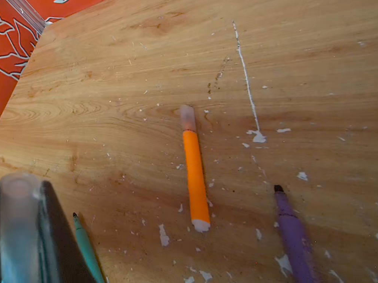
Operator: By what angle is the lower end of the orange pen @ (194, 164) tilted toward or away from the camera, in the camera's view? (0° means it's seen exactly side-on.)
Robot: 27° toward
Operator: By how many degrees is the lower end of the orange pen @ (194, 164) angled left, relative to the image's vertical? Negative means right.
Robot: -7
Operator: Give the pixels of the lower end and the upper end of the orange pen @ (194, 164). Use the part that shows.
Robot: (202, 232) and (186, 105)
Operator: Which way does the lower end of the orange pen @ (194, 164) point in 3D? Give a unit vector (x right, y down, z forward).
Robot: x=0.02, y=0.87, z=-0.49
